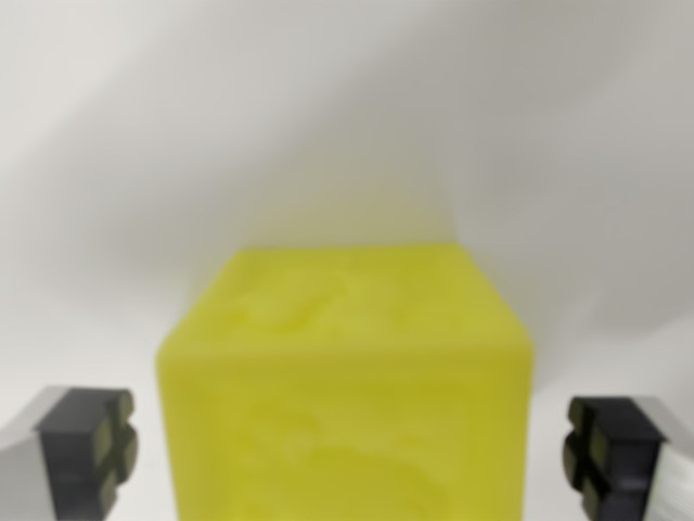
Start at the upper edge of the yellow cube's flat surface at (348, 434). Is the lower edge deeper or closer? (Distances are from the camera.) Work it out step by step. Normal (right, down, forward): x=0.03, y=0.26, z=-0.97
Result: deeper
